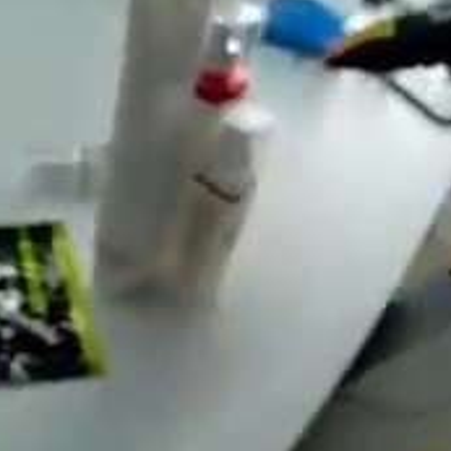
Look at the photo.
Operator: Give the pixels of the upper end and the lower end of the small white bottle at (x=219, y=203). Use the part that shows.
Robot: (x=250, y=104) and (x=185, y=302)
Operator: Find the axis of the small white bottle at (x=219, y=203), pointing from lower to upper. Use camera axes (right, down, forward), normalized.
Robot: (0.28, -0.78, -0.56)
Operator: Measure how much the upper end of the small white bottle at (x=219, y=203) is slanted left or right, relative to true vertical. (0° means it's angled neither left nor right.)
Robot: 0 degrees
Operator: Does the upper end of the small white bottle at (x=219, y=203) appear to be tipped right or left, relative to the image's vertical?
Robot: right
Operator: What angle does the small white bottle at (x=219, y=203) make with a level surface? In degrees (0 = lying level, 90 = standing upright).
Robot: 87 degrees
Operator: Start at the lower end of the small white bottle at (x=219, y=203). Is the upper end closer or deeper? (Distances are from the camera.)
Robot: closer
